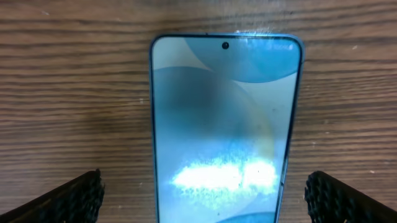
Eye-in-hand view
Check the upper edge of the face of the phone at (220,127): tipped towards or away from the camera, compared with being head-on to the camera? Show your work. Normal (right, down, forward): [-0.02, 0.27, -0.96]
Result: Towards
